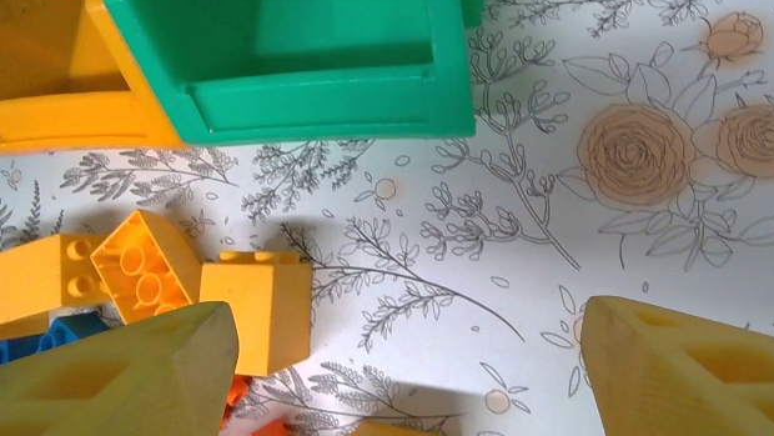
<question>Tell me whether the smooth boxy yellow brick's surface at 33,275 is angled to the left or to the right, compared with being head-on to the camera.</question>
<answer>left</answer>
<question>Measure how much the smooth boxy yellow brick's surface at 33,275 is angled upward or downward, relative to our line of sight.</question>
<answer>3 deg up</answer>
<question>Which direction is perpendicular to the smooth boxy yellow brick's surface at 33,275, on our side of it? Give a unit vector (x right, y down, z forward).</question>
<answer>x=-0.33, y=-0.07, z=-0.94</answer>
